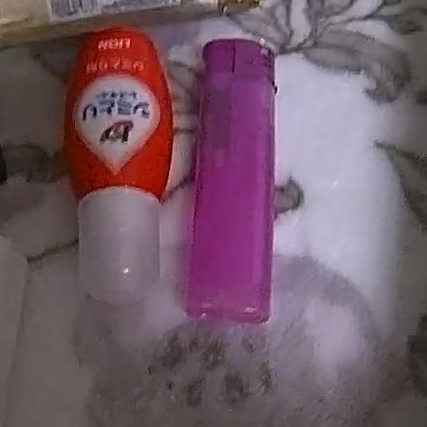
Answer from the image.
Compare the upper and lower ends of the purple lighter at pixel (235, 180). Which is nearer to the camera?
lower
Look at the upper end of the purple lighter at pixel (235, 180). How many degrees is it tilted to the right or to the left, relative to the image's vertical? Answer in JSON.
{"direction": "right", "degrees": 2}
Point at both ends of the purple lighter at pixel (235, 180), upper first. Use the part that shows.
(239, 39) and (227, 321)
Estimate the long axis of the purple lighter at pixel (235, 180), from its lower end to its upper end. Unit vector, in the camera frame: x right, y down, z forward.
x=0.07, y=-0.90, z=0.43
